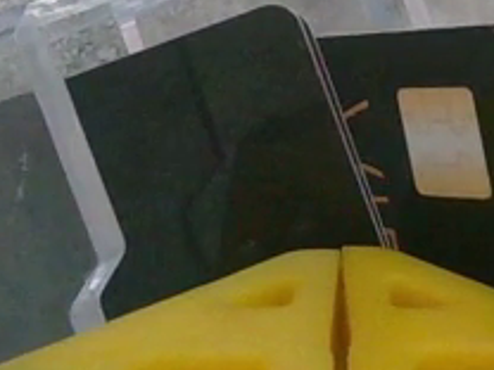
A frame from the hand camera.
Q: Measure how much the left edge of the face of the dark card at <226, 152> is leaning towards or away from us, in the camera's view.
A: 18 degrees away
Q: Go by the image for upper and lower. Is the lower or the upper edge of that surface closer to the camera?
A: Upper
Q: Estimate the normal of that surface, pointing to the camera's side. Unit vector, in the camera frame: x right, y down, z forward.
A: (-0.27, 0.29, -0.92)
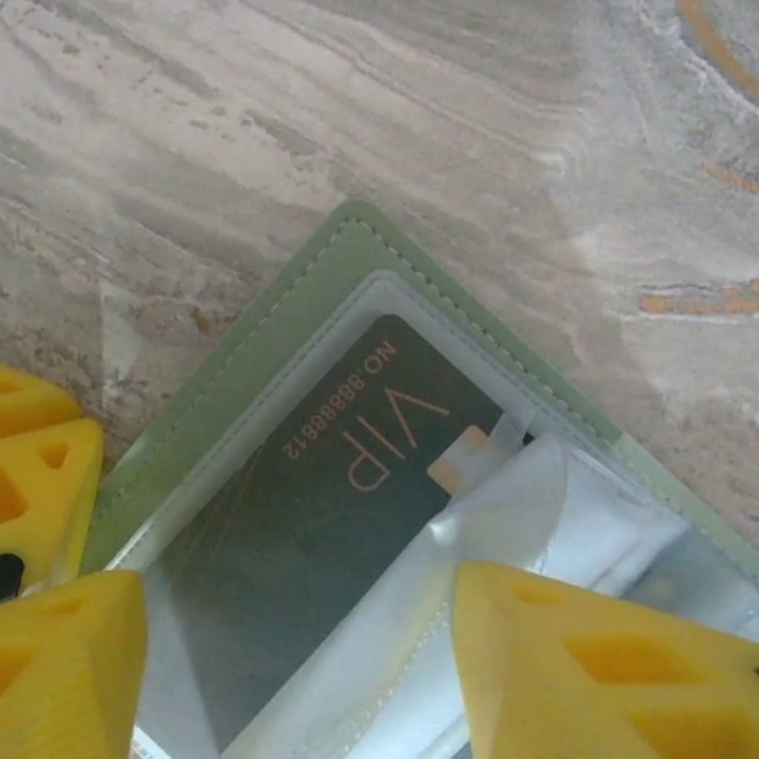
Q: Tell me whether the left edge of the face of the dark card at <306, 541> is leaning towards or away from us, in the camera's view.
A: Away
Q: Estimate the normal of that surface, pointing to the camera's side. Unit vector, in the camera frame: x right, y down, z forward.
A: (-0.17, 0.05, -0.98)
